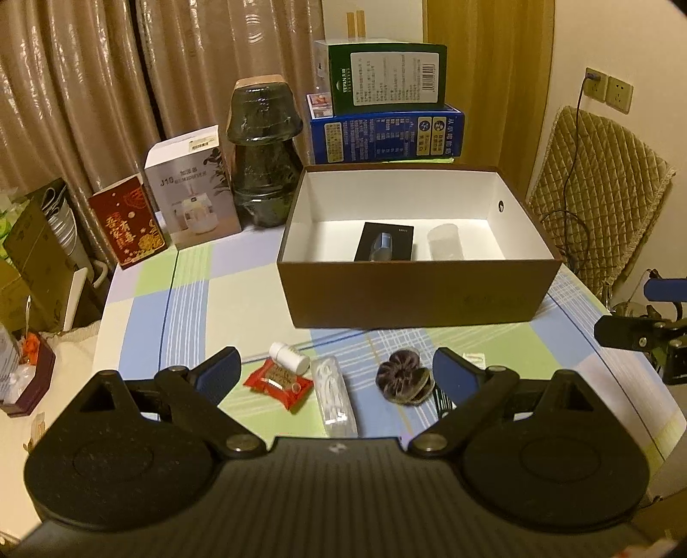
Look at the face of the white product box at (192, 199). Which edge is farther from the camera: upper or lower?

lower

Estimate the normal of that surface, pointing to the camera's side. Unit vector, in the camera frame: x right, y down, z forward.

x=0.34, y=0.65, z=-0.68

